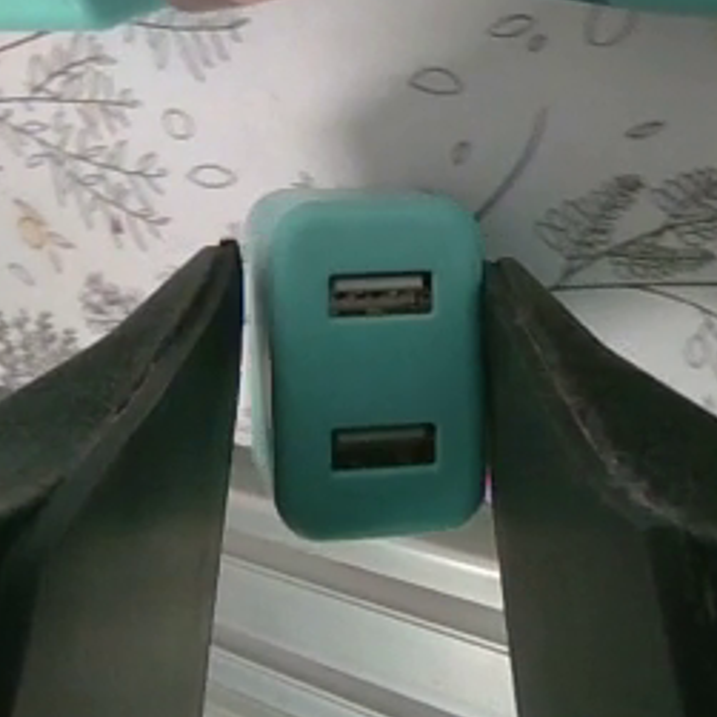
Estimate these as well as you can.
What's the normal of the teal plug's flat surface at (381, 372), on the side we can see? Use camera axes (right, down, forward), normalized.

(0.09, 0.21, -0.97)

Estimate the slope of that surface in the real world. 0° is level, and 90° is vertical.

48 degrees.

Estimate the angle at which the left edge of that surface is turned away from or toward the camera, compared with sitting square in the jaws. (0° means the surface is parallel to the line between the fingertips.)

6 degrees toward.

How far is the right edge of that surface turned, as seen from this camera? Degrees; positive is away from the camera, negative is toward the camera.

7

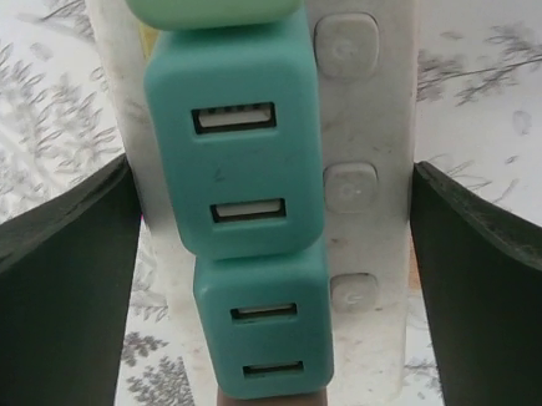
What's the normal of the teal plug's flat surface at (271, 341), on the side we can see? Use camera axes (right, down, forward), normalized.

(0.03, 0.61, -0.80)

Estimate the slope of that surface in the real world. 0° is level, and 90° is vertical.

1 degree.

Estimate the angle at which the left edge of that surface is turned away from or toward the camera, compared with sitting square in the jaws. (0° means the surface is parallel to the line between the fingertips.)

4 degrees toward.

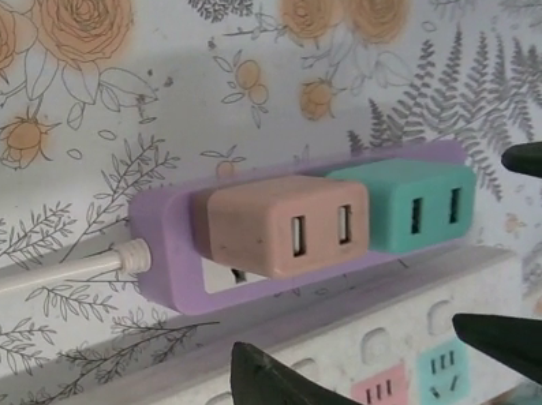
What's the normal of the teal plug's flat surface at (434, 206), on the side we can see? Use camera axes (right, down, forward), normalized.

(0.62, 0.12, -0.78)

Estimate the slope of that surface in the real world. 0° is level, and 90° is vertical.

4 degrees.

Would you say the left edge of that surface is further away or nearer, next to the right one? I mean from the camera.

Nearer.

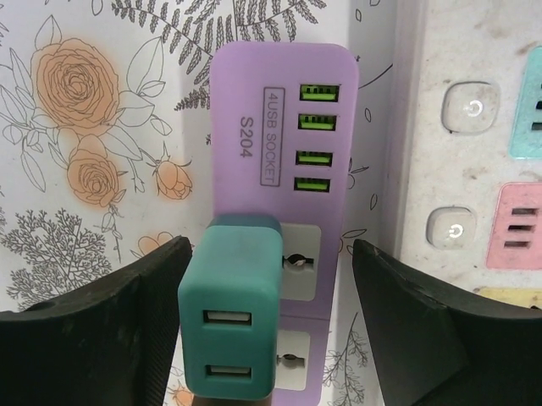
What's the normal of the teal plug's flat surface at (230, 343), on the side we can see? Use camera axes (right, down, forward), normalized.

(-0.05, 0.33, -0.94)

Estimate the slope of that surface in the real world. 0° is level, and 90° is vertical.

2 degrees.

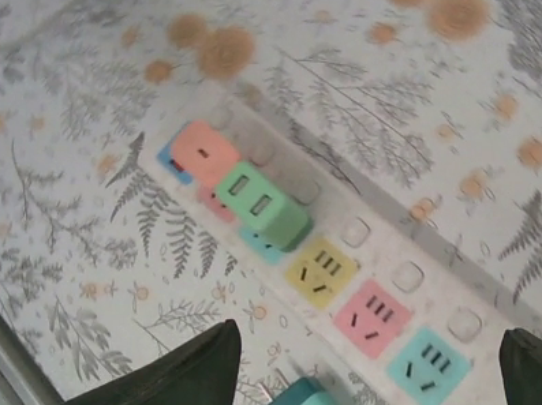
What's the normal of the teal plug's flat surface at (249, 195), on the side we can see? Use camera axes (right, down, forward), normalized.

(-0.37, -0.34, -0.86)

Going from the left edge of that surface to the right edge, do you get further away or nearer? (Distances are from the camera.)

Nearer.

